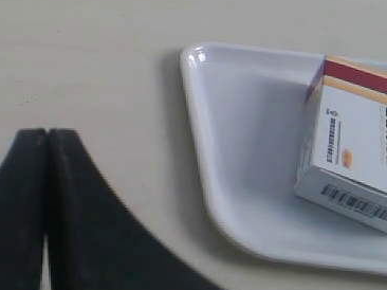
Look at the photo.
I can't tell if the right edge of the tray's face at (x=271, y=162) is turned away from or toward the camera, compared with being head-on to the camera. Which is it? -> Away from the camera.
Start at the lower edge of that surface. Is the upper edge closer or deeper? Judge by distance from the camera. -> Deeper.
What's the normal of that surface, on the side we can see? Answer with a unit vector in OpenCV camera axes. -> (0.24, -0.68, -0.69)
